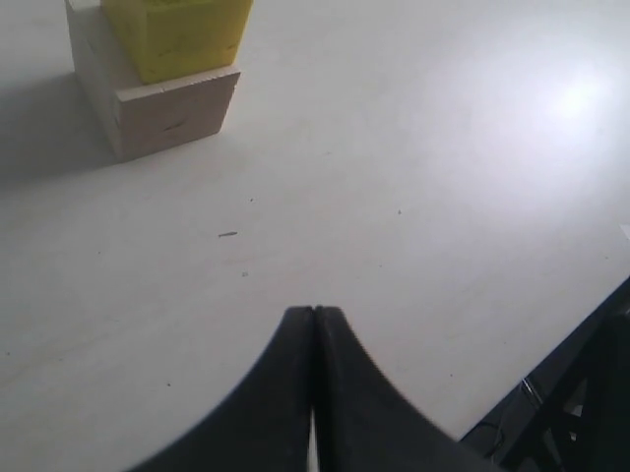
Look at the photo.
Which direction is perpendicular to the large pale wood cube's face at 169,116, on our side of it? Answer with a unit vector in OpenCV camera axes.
[0.49, 0.87, -0.11]
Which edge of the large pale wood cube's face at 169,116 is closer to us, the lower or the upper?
Upper
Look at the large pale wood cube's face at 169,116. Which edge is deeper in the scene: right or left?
Right
